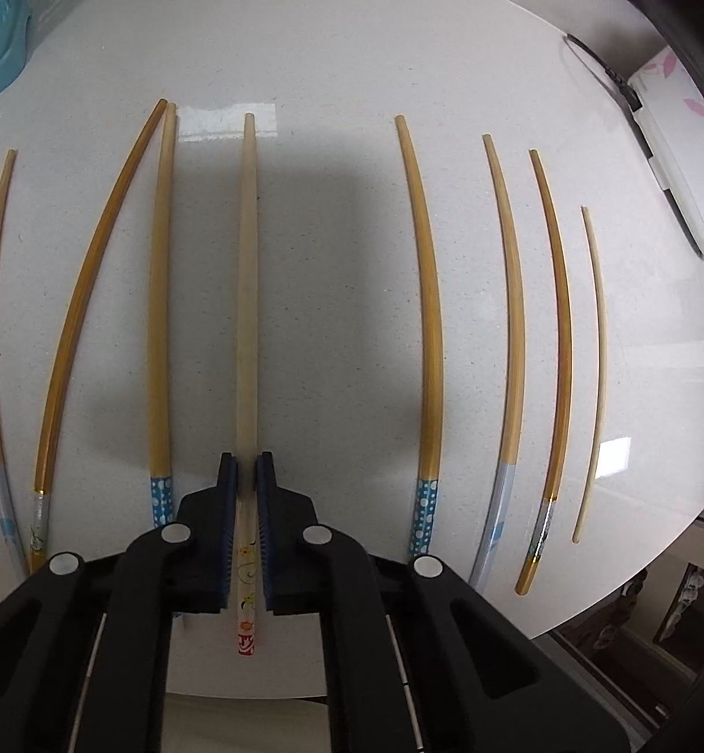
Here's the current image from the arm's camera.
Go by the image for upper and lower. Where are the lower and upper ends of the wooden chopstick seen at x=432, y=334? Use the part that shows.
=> x=415, y=557 and x=399, y=114
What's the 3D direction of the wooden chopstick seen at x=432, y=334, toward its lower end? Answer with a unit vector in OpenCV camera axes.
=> [-0.01, 1.00, -0.01]
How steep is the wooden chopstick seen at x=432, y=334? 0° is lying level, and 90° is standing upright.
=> 0°
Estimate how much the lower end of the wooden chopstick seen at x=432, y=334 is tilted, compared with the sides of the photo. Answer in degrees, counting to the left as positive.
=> -2
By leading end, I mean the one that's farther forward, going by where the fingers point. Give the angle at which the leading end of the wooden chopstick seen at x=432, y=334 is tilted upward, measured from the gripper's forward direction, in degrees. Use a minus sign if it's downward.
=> 75
